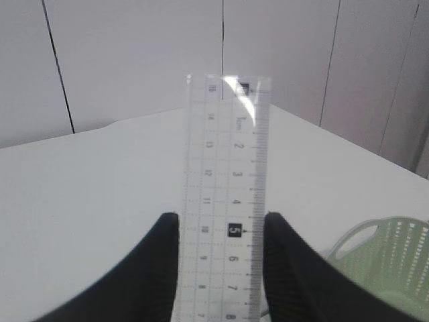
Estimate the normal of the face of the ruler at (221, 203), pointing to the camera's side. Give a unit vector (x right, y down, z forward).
[-0.02, 0.11, -0.99]
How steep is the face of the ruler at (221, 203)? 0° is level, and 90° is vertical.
66 deg.
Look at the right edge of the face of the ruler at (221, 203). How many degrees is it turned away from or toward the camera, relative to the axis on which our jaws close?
Toward by 1 deg.
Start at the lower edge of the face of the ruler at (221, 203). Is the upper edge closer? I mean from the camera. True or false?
True.
